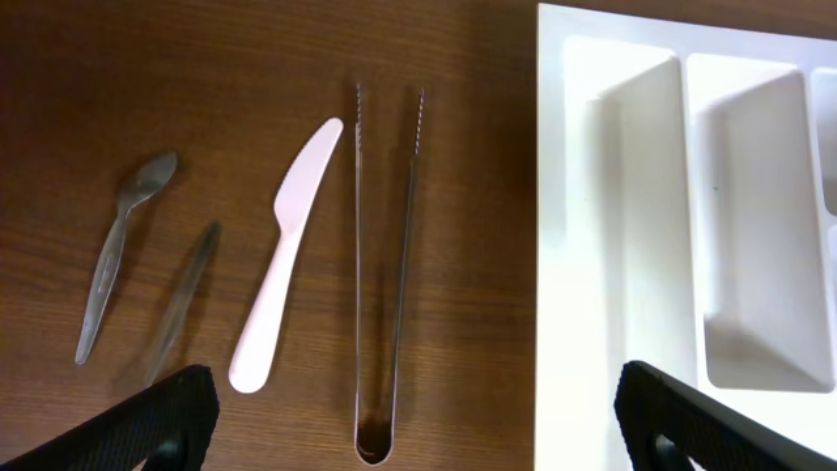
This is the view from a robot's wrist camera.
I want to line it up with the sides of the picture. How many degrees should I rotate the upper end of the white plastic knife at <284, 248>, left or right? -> Turn it 15° left.
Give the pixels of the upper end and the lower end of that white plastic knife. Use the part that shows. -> <321, 112> and <246, 393>
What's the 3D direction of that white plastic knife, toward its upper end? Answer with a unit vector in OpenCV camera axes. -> x=0.19, y=-0.96, z=0.22
